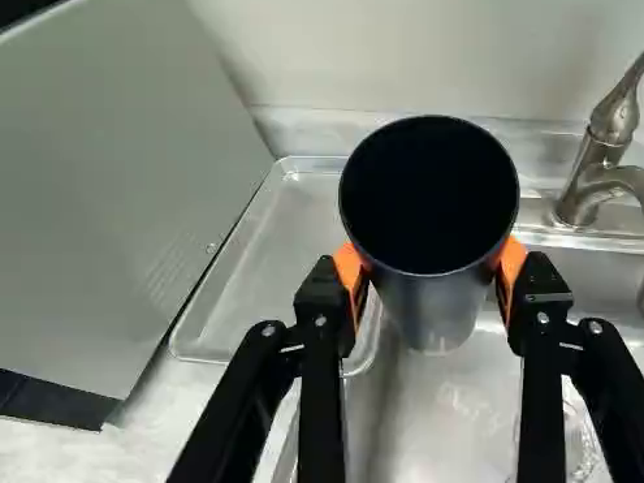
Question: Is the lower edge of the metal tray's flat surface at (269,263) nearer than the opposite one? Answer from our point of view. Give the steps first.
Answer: Normal (right, down, forward): x=-0.26, y=-0.55, z=-0.79
Result: Yes

